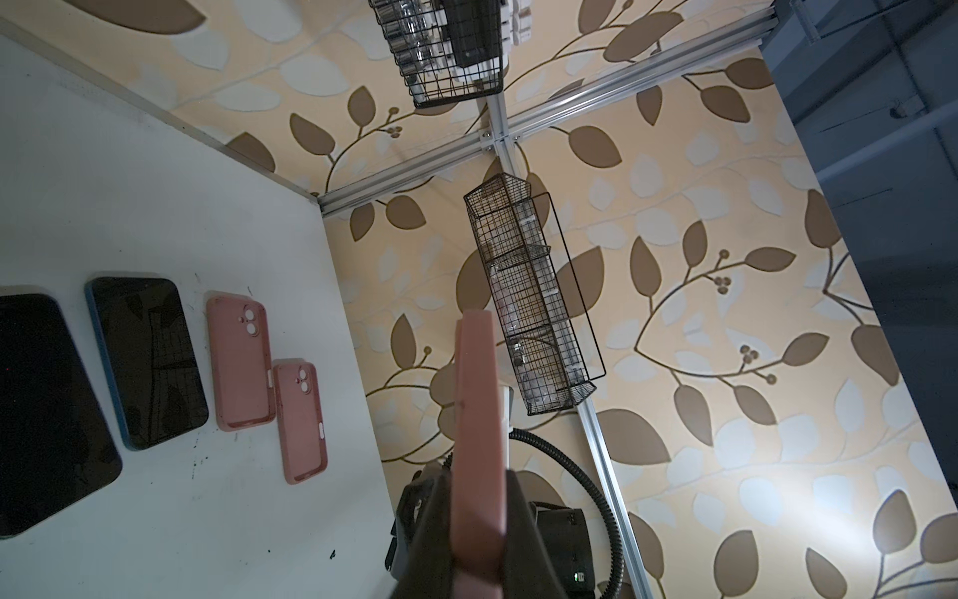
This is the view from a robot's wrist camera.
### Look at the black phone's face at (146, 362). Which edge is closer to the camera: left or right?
Left.

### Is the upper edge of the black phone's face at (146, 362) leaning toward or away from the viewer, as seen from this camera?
Away.

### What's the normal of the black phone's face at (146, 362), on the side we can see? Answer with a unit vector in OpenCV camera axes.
x=0.95, y=-0.29, z=-0.15

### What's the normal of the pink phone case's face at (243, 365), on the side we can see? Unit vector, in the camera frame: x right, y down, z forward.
x=0.94, y=-0.29, z=-0.15

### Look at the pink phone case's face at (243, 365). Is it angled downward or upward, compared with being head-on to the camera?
Up.

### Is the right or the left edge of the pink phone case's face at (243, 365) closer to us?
Left.

